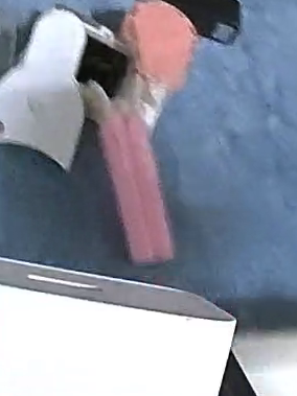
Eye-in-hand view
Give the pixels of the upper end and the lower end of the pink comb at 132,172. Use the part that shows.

106,81 and 158,263

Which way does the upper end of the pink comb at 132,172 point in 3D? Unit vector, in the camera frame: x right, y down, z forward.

(-0.27, -0.96, 0.04)

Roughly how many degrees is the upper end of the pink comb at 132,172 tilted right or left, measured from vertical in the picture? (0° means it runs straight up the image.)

Left by 16°.

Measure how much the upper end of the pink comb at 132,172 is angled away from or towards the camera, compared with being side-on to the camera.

Away by 5°.

